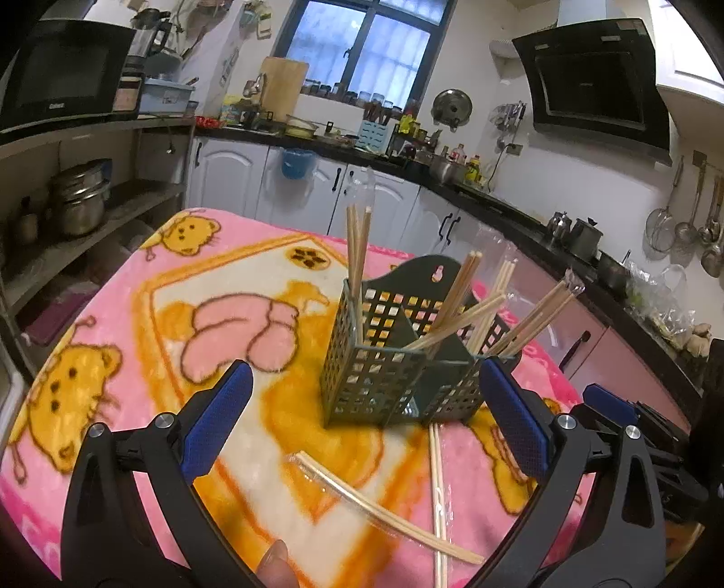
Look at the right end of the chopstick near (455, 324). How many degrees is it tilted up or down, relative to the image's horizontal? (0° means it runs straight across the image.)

30° up

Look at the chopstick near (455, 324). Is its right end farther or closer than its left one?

closer

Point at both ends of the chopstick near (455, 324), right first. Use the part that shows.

(504, 294) and (405, 353)

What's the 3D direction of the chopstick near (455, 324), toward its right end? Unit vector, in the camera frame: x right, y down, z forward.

[0.71, -0.52, -0.47]

